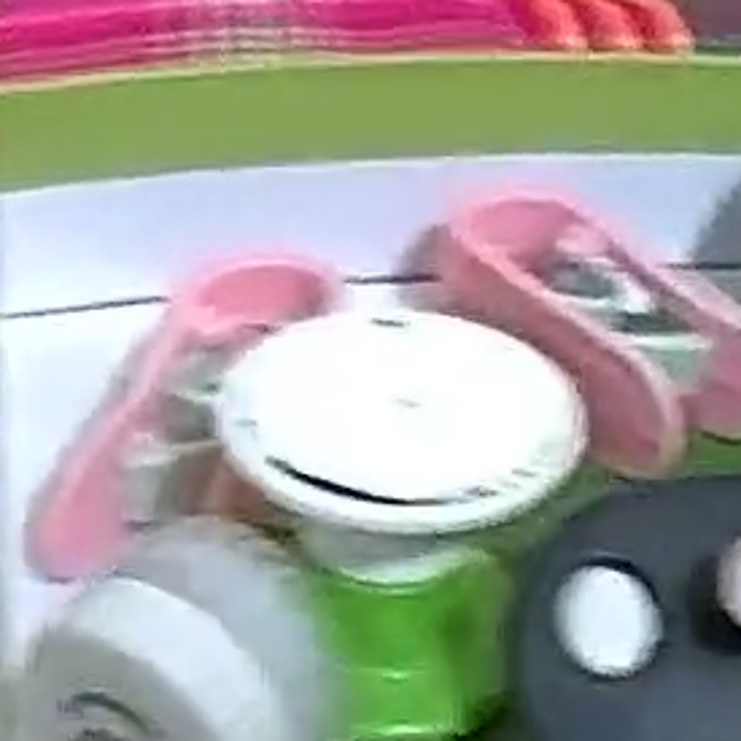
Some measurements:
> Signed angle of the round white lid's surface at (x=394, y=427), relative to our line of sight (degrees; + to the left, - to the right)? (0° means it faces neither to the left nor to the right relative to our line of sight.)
-6
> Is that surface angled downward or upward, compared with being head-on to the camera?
Up
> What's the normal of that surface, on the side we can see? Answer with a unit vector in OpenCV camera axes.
(0.05, -0.82, -0.57)
